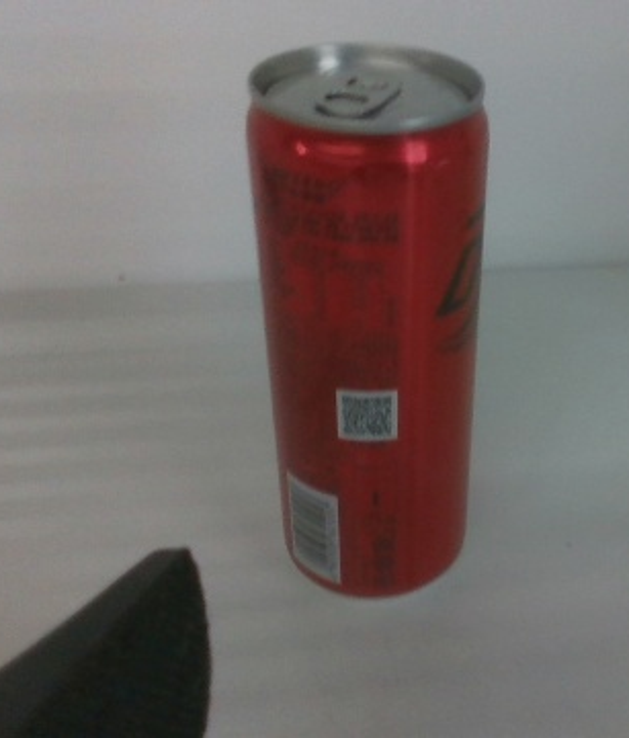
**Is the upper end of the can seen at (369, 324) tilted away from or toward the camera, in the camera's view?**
Toward the camera

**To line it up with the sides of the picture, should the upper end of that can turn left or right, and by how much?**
0°

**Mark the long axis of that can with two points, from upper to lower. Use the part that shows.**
(367, 44) and (371, 596)

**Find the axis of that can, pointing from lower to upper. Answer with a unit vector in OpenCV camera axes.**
(-0.04, -0.80, -0.60)

